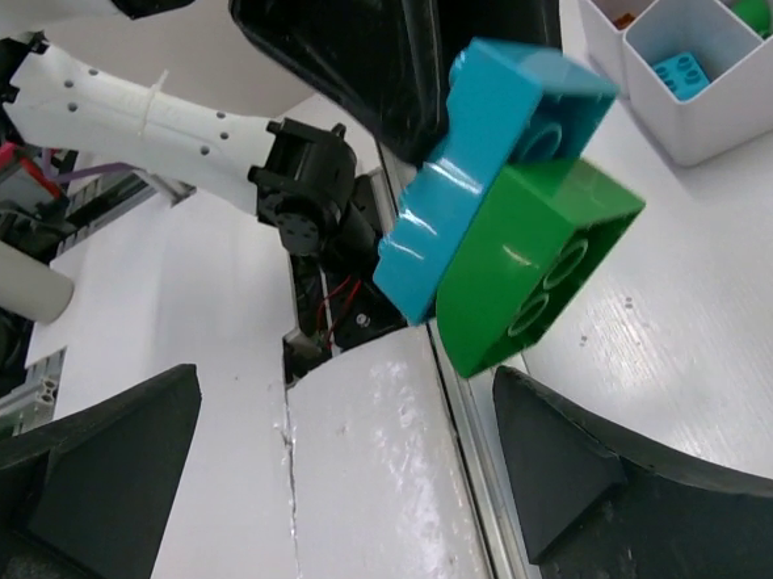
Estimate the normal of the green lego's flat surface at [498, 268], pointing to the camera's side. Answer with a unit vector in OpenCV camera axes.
x=-0.74, y=0.21, z=-0.64

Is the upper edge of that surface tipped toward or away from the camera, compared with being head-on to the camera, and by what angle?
toward by 13°

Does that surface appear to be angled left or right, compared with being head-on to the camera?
left

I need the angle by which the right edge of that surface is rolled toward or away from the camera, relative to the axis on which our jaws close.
toward by 50°

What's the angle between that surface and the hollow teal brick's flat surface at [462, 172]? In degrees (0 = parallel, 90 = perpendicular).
2°

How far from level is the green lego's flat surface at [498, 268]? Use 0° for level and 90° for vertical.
44°

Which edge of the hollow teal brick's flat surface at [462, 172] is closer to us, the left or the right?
right

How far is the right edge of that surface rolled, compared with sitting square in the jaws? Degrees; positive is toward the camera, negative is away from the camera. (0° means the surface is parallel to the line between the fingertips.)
48

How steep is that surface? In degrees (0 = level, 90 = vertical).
43°

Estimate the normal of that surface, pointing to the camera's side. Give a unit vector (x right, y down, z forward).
x=-0.72, y=0.20, z=-0.67

